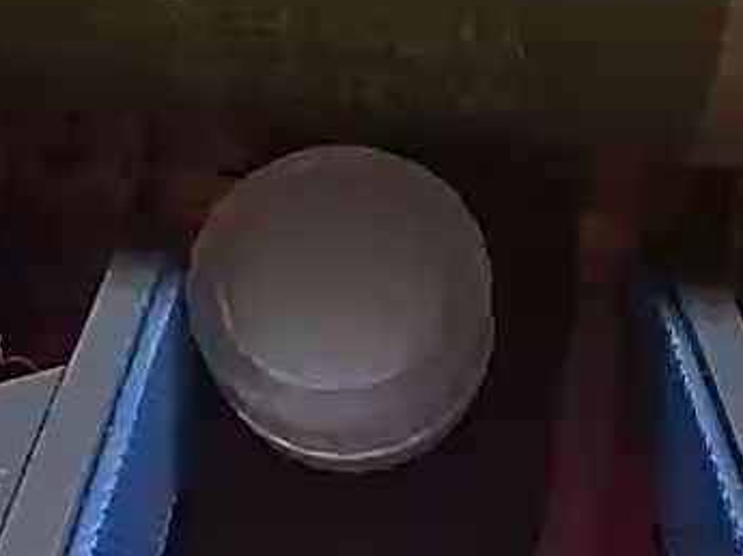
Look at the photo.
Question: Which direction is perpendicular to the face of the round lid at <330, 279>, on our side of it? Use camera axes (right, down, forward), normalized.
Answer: x=-0.08, y=-0.47, z=-0.88

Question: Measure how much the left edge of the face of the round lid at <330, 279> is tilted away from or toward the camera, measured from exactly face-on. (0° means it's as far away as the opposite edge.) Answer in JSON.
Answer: {"direction": "away", "degrees": 7}

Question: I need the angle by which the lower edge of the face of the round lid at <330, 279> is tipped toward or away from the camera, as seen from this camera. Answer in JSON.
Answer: {"direction": "toward", "degrees": 28}

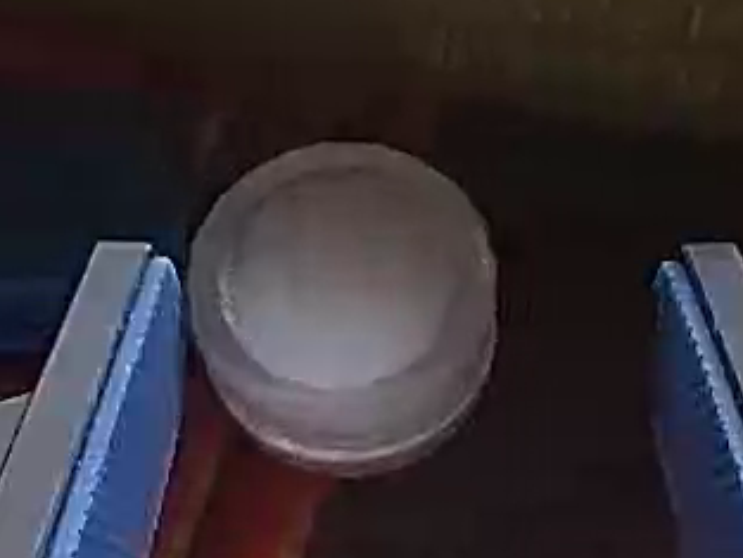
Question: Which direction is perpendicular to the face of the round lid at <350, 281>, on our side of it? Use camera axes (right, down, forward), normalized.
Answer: x=-0.08, y=-0.35, z=-0.93

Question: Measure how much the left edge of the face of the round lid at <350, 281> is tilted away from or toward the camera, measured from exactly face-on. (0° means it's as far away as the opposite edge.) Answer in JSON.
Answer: {"direction": "away", "degrees": 6}

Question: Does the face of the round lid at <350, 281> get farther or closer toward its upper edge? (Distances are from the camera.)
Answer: Farther.

